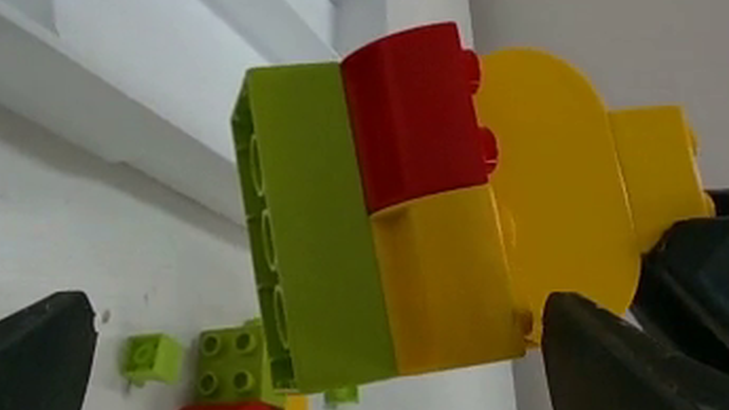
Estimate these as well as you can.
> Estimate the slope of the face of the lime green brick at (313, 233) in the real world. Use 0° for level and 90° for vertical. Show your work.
Normal (right, down, forward): (0.04, -0.16, -0.99)
Up: (0.91, -0.15, -0.39)
Result: 63 degrees
